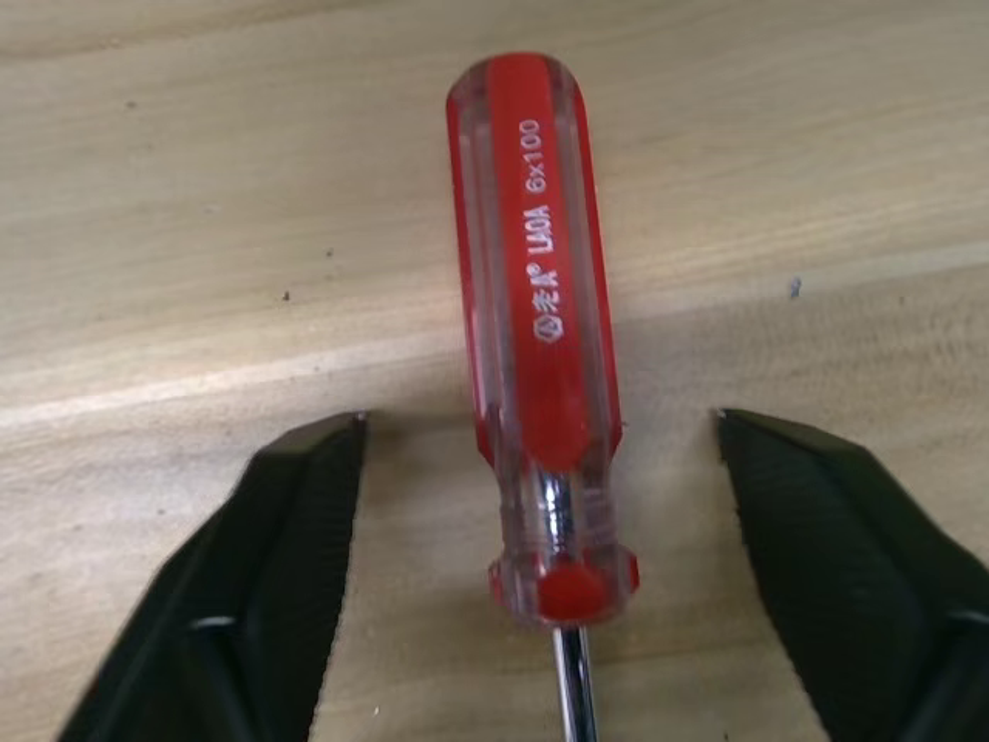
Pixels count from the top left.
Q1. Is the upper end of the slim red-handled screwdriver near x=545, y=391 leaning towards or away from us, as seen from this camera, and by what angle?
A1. away from us by 4 degrees

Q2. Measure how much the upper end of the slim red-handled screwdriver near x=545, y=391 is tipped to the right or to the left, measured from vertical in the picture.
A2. to the left by 6 degrees

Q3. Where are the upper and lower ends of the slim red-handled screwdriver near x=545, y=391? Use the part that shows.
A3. x=509, y=54 and x=581, y=741

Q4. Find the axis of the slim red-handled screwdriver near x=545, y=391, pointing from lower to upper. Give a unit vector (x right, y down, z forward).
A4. (-0.10, -0.99, 0.10)

